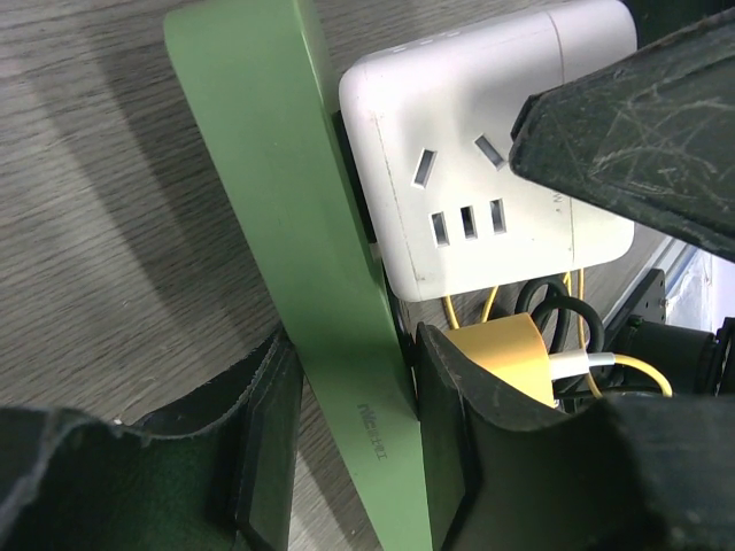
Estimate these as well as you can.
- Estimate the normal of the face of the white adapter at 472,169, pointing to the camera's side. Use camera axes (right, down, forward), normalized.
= [-0.07, 0.45, -0.89]
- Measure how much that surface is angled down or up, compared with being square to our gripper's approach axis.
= 23° up
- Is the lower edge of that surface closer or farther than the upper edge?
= Farther
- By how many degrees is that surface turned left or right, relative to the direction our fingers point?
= 5° left
